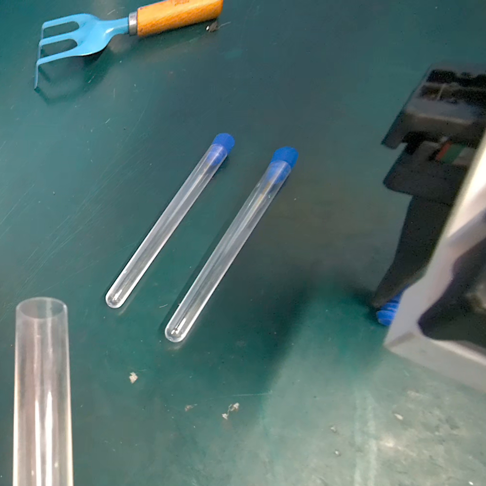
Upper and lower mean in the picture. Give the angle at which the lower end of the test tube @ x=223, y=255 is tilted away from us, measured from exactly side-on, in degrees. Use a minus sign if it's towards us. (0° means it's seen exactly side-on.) -34
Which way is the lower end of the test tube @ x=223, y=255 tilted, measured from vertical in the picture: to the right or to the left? Left
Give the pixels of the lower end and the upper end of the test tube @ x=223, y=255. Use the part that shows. x=169, y=340 and x=292, y=148
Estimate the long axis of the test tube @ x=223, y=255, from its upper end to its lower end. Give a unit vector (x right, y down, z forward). [-0.40, 0.72, -0.56]
